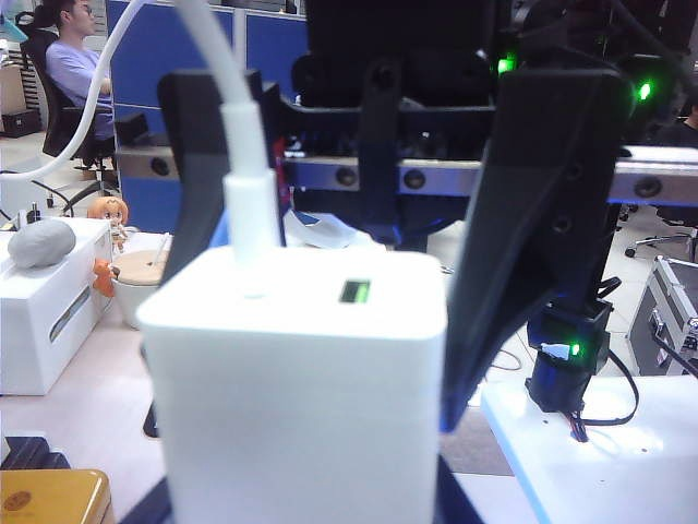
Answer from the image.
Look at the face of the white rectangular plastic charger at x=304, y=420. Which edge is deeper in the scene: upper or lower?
lower

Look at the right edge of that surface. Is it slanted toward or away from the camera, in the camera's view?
toward

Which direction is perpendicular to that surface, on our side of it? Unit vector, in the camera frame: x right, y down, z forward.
[-0.10, 0.38, -0.92]

